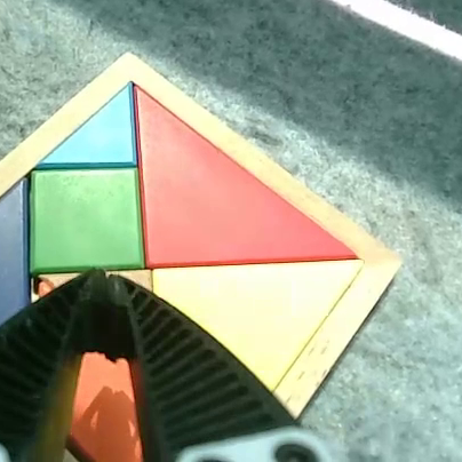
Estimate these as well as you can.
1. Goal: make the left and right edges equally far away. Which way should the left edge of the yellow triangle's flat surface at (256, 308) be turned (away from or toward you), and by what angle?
Turn it 16° away from me
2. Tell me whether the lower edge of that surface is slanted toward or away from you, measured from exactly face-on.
Toward me
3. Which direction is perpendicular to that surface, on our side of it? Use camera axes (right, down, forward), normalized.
[0.22, -0.31, -0.92]
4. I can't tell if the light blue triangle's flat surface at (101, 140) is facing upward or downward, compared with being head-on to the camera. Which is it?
Upward
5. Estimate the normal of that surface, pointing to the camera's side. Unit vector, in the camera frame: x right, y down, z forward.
[0.21, -0.35, -0.91]
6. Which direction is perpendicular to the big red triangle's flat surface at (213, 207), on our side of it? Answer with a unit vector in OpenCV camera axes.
[0.23, -0.34, -0.91]
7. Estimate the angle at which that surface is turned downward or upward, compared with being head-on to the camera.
23° upward
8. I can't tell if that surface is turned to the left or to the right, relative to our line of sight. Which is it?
To the right
